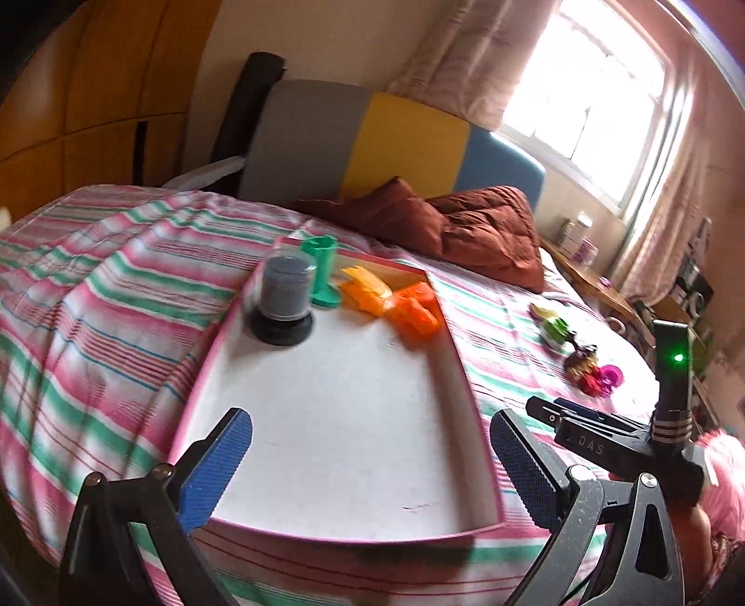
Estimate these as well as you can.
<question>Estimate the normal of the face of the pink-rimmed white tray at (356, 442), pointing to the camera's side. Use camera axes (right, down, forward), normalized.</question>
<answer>(0.28, -0.79, -0.54)</answer>
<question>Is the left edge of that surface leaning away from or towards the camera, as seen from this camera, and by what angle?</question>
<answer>16° towards the camera.</answer>
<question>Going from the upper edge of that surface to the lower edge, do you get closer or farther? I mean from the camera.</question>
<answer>Closer.</answer>
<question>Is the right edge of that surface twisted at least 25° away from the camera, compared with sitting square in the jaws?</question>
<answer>No.</answer>
